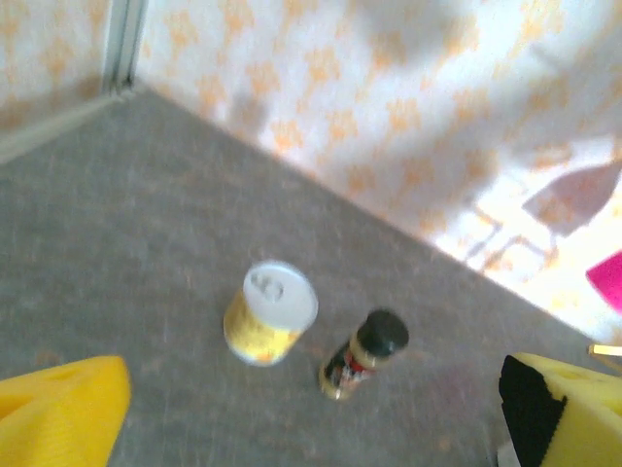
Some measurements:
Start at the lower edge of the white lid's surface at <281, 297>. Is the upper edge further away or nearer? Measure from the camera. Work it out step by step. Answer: Normal (right, down, forward): x=0.43, y=-0.65, z=-0.63
Result: Further away.
